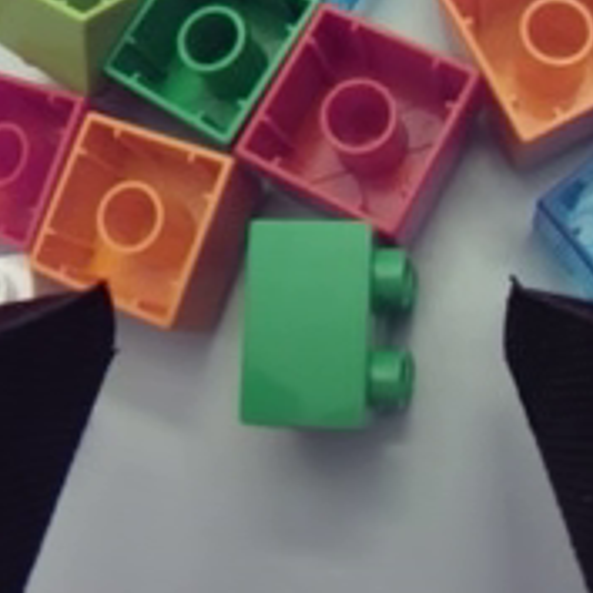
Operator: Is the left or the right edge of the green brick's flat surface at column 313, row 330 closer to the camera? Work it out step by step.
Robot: Normal (right, down, forward): [-0.22, -0.09, -0.97]
Result: right
